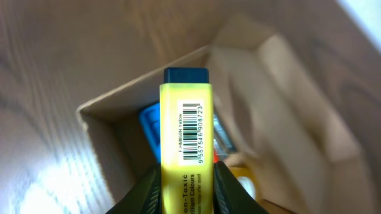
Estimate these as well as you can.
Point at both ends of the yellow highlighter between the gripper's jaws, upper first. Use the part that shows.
(187,68) and (186,213)
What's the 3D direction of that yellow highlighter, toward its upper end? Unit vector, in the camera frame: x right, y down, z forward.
(0.01, -1.00, 0.06)
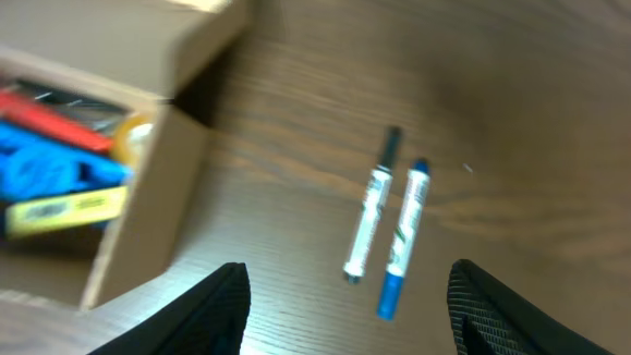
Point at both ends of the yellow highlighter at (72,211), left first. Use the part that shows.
(3,225) and (128,198)
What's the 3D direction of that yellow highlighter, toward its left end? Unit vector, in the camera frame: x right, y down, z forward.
(-0.96, 0.22, -0.19)
